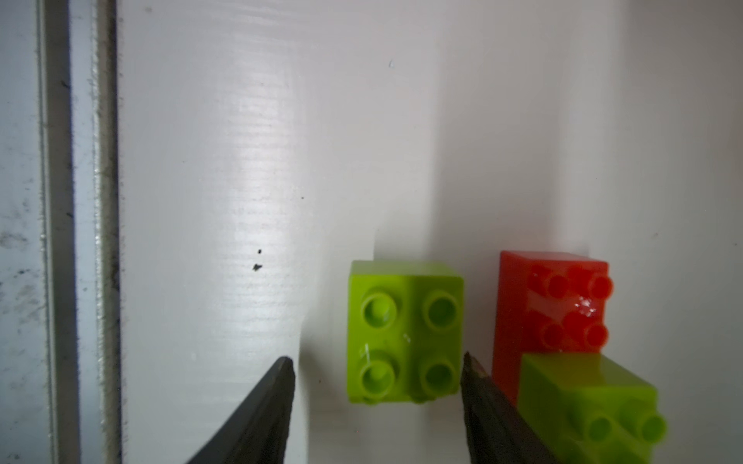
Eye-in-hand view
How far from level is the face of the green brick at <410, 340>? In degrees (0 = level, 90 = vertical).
4°
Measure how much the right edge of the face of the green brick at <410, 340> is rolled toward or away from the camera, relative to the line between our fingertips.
4° away from the camera
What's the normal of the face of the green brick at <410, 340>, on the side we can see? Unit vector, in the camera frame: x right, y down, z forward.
(0.03, 0.05, -1.00)
